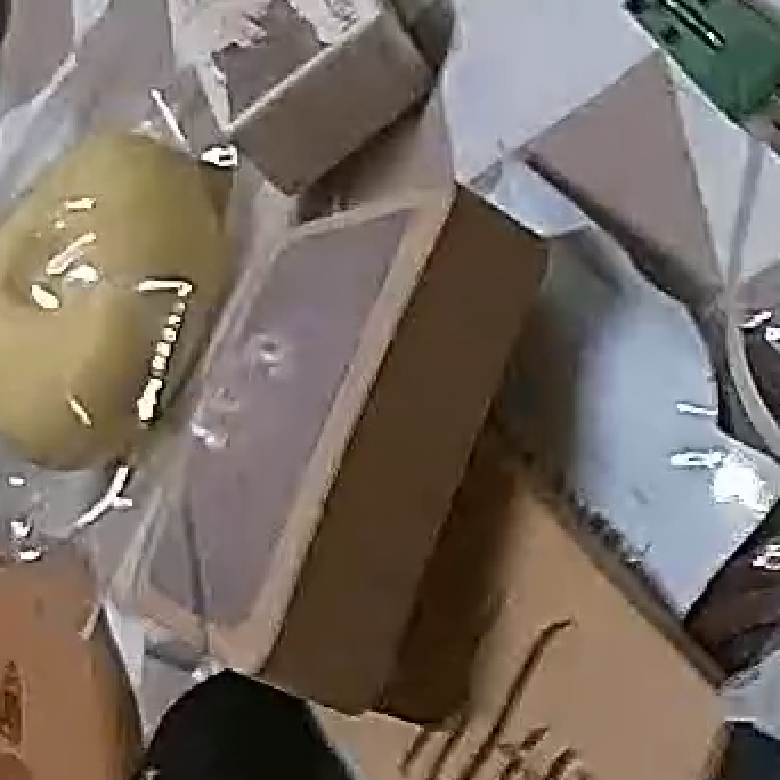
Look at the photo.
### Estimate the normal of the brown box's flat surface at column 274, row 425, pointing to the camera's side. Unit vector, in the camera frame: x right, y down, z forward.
[-0.84, -0.41, -0.37]

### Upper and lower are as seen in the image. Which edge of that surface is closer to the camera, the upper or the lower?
Lower

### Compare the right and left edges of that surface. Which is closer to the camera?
Right

